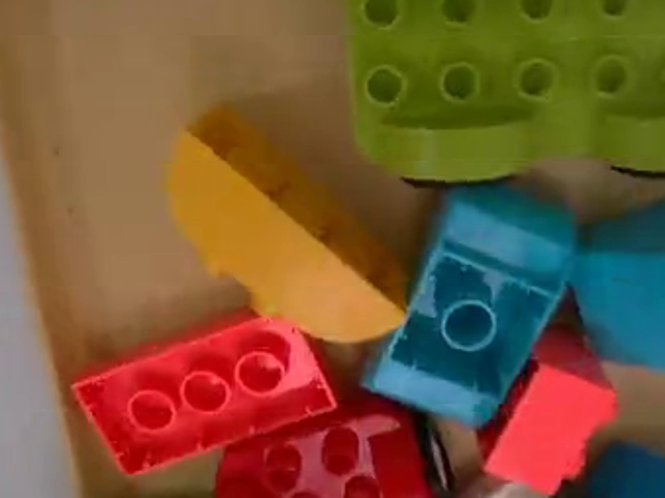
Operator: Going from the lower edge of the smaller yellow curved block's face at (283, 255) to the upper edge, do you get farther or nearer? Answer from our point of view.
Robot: nearer
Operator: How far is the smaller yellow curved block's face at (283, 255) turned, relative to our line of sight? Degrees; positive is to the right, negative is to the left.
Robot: -8
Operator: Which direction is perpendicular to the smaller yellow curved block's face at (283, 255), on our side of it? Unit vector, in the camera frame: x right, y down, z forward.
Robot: x=-0.07, y=0.32, z=-0.94
